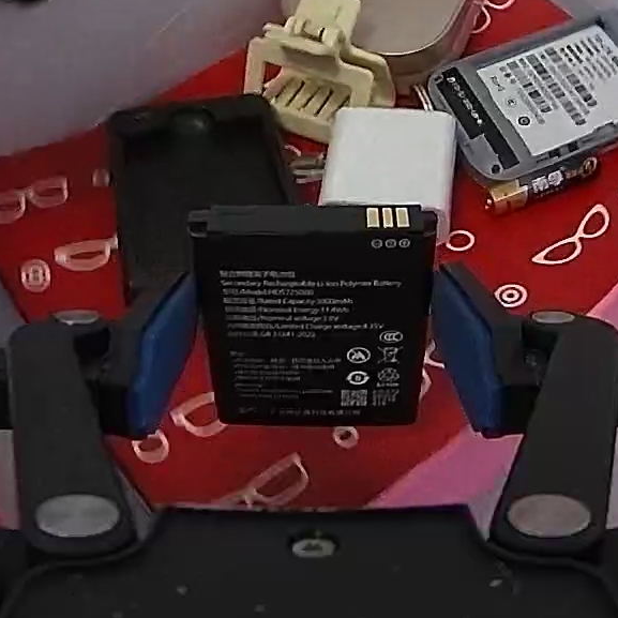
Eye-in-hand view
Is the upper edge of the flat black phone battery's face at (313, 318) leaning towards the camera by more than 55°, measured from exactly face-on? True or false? False
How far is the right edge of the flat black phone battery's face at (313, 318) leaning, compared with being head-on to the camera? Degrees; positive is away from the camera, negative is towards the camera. -2
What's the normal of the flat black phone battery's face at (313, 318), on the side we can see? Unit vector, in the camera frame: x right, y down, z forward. (-0.04, 0.54, -0.84)
